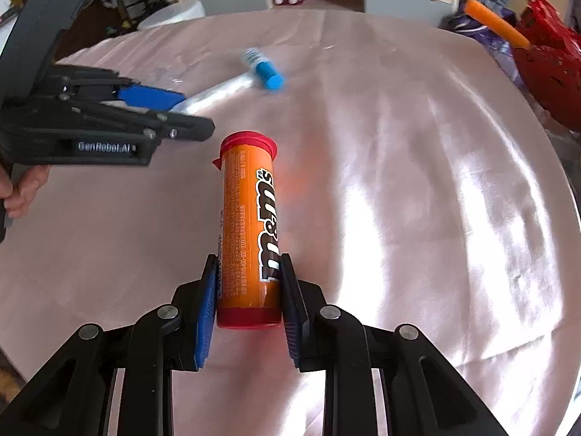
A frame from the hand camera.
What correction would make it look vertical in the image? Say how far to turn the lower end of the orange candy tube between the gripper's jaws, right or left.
turn it 1° right
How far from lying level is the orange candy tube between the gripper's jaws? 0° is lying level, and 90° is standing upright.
2°
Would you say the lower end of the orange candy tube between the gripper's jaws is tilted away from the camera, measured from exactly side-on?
no
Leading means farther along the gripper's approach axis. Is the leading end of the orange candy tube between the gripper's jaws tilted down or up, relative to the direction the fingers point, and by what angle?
45° up
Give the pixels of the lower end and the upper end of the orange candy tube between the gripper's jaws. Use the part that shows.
(247, 329) and (249, 131)
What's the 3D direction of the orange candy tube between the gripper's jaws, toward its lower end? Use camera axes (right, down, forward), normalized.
x=0.07, y=0.90, z=-0.44
